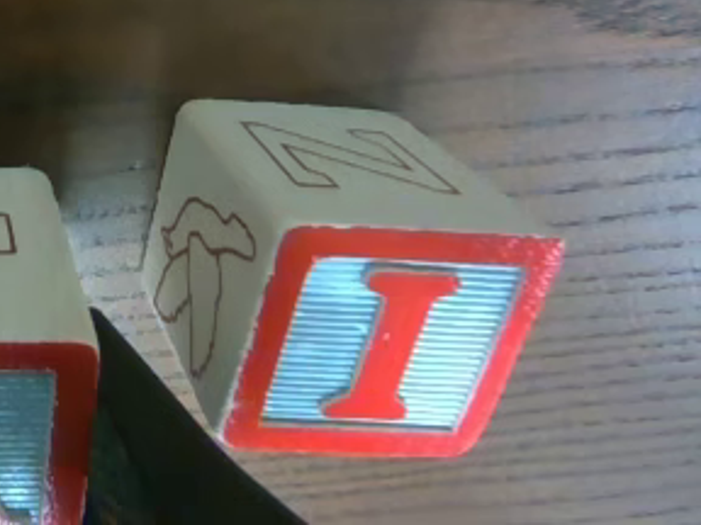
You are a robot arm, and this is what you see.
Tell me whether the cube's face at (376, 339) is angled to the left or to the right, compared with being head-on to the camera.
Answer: right
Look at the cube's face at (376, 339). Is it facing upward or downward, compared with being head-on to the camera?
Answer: down
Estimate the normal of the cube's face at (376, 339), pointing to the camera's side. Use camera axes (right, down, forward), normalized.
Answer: x=0.39, y=0.59, z=-0.71
